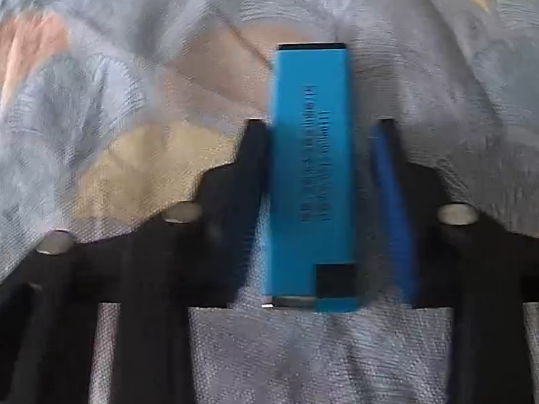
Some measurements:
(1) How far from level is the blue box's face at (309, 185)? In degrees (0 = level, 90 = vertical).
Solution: 2°
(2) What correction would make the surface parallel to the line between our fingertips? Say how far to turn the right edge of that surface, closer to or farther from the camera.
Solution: turn it 2° farther from the camera
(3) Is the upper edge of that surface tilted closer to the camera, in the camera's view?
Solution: no
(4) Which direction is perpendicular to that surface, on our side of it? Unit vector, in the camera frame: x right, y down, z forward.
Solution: [-0.12, -0.25, -0.96]
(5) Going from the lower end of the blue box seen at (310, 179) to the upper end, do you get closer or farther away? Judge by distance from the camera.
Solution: farther away
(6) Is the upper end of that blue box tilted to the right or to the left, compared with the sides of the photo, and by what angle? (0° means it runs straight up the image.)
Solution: 0°
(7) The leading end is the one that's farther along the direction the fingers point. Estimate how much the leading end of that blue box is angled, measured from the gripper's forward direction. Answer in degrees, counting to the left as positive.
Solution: 0
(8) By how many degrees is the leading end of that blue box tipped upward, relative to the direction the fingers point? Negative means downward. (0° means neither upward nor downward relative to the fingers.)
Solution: 36
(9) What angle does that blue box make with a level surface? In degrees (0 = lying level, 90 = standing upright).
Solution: 1°
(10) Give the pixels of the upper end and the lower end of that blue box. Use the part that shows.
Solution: (311, 45) and (309, 312)
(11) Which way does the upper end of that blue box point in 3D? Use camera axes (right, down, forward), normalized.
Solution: [0.05, -0.97, 0.25]
